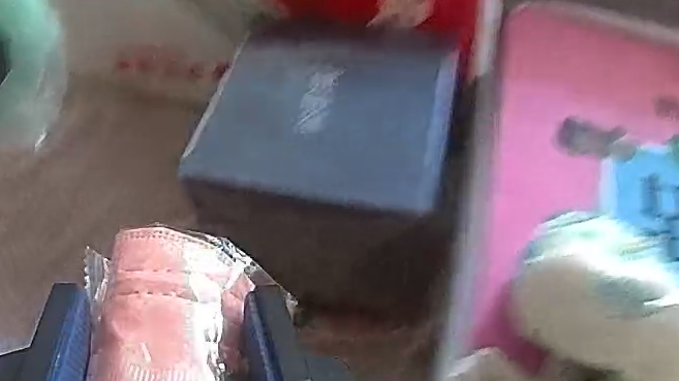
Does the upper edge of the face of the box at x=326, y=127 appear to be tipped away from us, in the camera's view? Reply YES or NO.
YES
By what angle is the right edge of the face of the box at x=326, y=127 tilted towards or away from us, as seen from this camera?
7° towards.
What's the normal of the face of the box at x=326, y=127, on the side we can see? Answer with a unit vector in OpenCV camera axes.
[-0.07, -0.58, -0.81]
